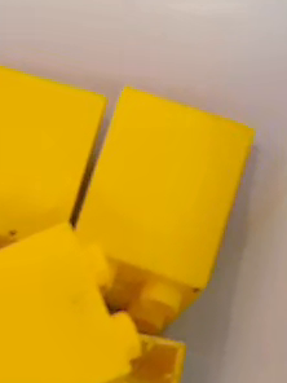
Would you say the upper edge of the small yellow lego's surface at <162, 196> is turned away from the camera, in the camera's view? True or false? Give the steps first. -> Normal (right, down, forward): (0.18, -0.36, -0.91)
Result: True
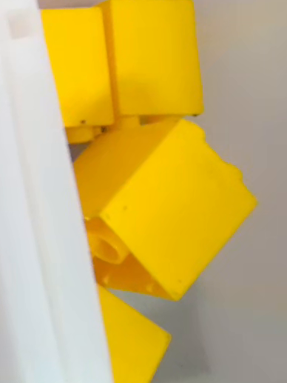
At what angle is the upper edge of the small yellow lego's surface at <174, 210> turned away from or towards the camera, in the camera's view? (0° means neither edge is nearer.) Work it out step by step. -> Normal (right, down, forward): (0.68, -0.05, -0.73)
Result: Away by 2°
